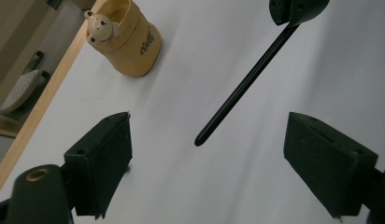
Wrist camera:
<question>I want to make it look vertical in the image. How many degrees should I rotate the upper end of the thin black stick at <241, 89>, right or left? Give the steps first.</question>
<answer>Ends: upper <294, 23>; lower <196, 145>
Result: turn it left by 39°</answer>
